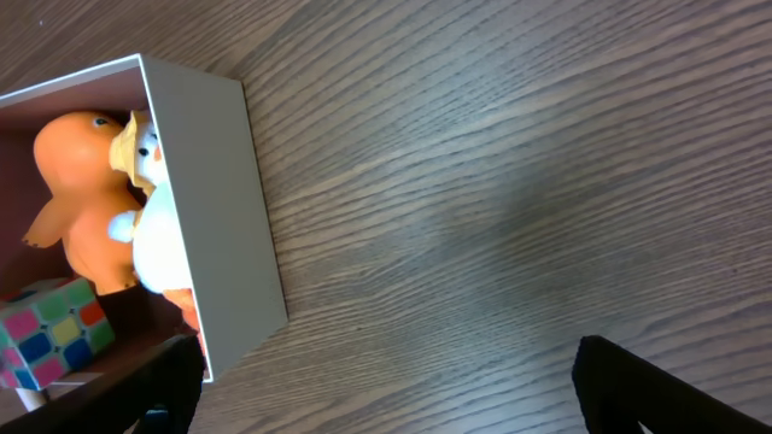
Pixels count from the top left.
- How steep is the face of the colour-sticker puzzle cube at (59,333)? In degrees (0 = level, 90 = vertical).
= 90°
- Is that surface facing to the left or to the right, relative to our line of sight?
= Right
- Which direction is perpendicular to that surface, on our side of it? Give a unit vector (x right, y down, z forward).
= (0.94, -0.18, -0.28)
